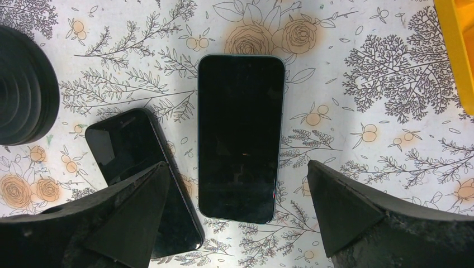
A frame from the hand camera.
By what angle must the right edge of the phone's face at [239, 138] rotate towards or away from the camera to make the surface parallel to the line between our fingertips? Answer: Turn it 9 degrees away from the camera
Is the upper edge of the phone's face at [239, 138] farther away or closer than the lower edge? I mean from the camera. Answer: Closer
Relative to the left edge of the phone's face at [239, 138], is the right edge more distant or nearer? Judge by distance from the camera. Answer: Nearer
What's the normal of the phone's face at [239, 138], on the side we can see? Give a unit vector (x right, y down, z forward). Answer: (-0.17, 0.22, -0.96)
